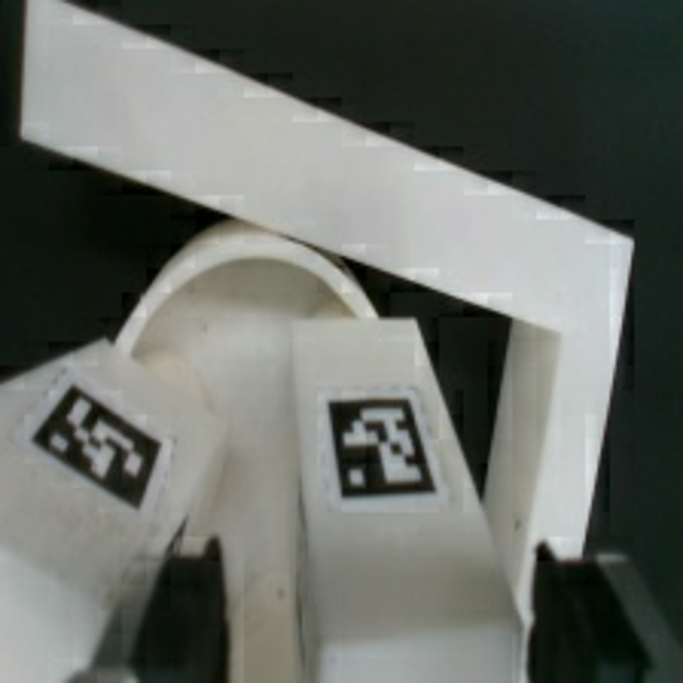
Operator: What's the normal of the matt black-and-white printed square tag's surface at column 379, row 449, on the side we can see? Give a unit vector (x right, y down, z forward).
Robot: x=0.10, y=-0.90, z=-0.43
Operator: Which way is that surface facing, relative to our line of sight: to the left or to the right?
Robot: Right
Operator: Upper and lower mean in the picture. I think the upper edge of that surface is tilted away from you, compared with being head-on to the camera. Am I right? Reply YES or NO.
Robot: YES
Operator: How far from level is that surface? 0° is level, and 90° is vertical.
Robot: 76°
